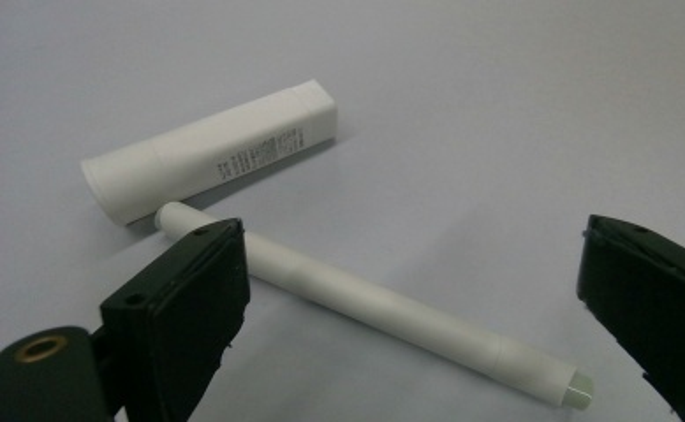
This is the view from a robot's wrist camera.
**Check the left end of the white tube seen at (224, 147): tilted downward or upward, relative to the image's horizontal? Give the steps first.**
Ends: left (97, 199); right (334, 102)
Result: downward

